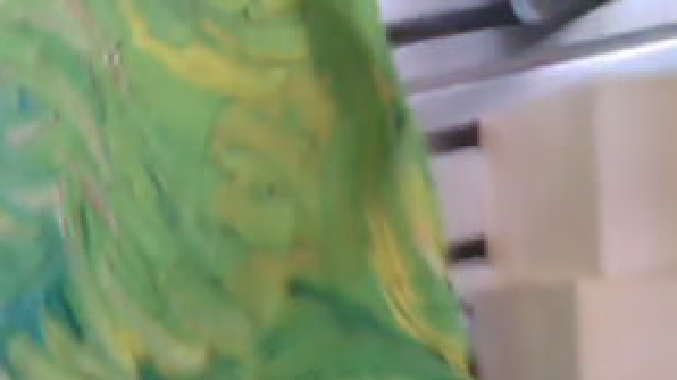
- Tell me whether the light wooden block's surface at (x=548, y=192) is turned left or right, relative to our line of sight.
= Left
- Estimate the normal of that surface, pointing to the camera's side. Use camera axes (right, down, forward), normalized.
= (-0.90, 0.02, -0.43)
